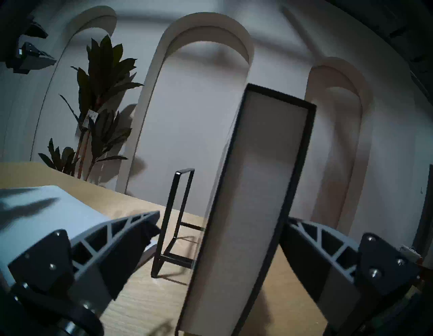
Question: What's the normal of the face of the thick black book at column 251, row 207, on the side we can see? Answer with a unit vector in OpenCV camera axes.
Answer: [0.00, 0.03, -1.00]

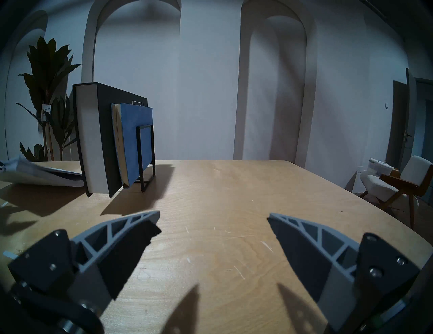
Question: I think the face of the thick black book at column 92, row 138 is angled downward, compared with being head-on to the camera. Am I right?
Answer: Yep.

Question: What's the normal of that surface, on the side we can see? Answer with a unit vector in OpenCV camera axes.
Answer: [0.17, 0.27, -0.95]

